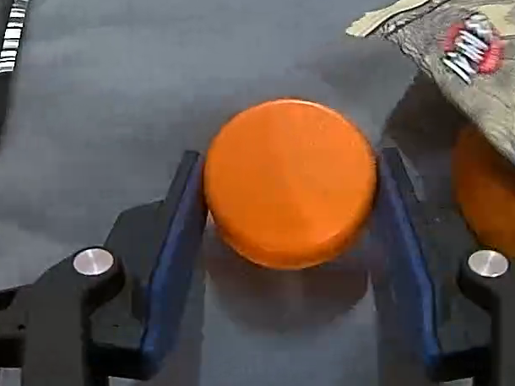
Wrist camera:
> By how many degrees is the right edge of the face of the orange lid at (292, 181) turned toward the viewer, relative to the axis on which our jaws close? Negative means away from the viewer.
-1
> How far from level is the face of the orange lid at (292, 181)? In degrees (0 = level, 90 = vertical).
3°
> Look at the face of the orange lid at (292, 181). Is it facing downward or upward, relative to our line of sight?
up
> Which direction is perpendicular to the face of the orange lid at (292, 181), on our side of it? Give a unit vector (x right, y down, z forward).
[-0.01, -0.42, -0.91]
